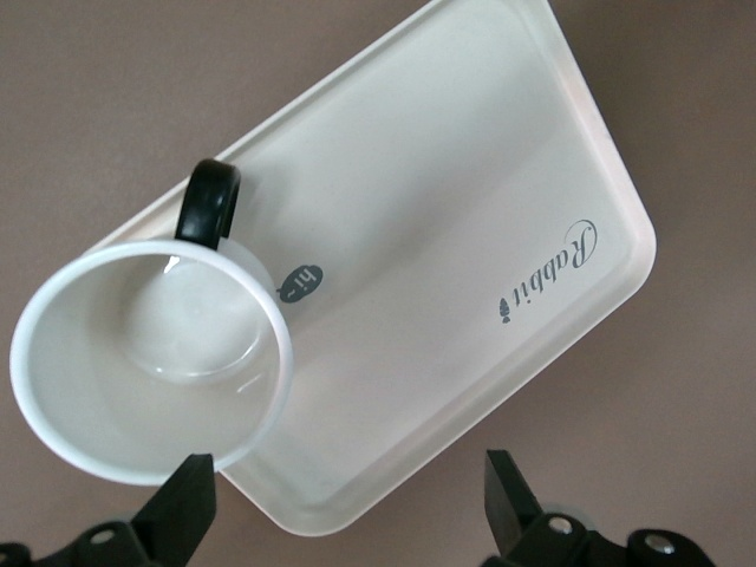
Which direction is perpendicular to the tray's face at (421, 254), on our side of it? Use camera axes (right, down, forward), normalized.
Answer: (0.23, 0.19, -0.95)
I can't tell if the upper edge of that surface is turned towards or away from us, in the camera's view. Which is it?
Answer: towards
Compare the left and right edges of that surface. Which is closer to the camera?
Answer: left
